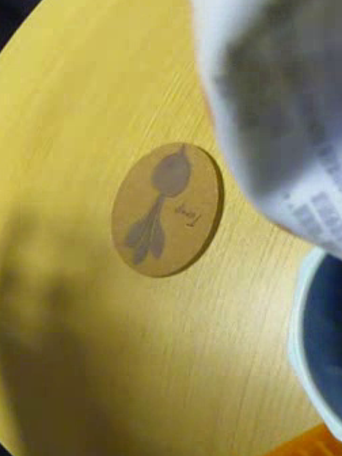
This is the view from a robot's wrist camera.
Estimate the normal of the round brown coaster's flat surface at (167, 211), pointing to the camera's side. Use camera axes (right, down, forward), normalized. (-0.61, -0.22, -0.76)
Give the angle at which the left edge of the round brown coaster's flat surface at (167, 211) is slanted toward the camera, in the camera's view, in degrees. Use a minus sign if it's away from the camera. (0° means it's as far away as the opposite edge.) -39
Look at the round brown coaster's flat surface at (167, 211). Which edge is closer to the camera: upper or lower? the lower edge
